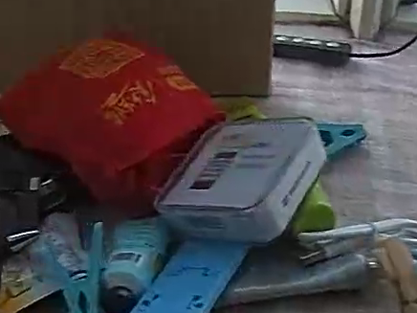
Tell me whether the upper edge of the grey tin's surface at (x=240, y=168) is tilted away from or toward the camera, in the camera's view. away from the camera
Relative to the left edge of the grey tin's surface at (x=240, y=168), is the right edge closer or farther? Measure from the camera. closer
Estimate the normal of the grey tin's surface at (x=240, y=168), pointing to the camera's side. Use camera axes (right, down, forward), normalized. (-0.43, -0.76, -0.48)
